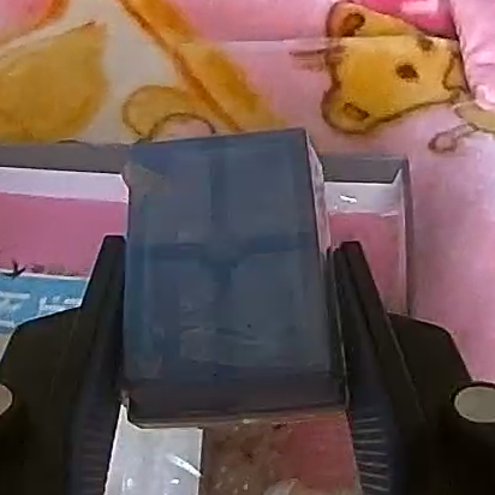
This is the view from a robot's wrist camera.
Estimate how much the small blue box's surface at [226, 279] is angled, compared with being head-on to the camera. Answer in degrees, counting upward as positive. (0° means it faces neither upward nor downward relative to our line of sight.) 18
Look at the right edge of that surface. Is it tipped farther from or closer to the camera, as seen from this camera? closer to the camera
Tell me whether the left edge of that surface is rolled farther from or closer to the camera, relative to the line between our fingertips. farther from the camera
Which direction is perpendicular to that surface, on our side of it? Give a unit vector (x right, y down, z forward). (-0.16, -0.35, -0.92)
